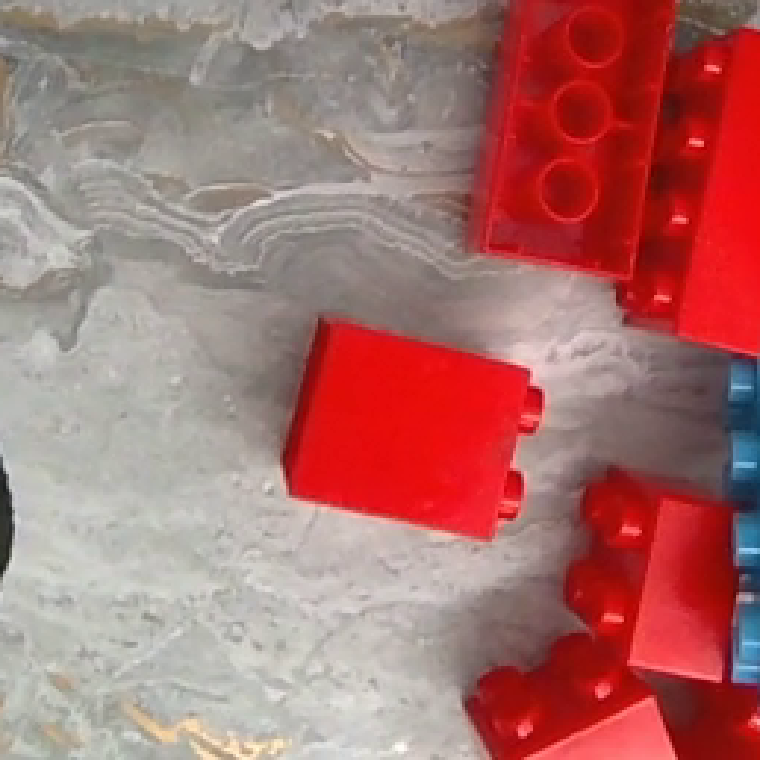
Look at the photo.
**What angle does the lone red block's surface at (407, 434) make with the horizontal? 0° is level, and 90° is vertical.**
3 deg

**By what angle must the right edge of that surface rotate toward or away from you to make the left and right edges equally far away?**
turn it toward me by 6 deg

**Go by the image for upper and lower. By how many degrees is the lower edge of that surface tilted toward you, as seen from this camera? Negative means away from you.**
-10

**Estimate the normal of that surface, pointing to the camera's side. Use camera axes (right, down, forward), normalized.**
[0.08, 0.13, -0.99]

